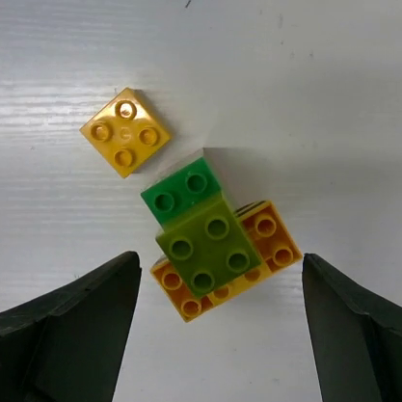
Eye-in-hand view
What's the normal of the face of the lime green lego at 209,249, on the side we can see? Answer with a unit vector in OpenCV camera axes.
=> (-0.02, 0.18, -0.98)
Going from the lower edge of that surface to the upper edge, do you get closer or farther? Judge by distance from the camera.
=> closer
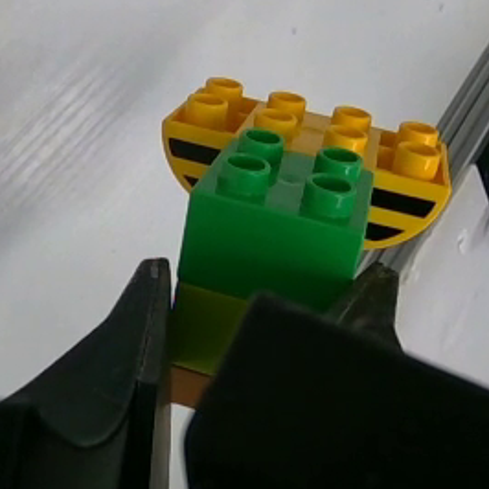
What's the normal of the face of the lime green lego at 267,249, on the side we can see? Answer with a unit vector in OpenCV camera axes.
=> (-0.18, 0.45, -0.87)
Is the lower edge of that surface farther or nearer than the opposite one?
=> farther
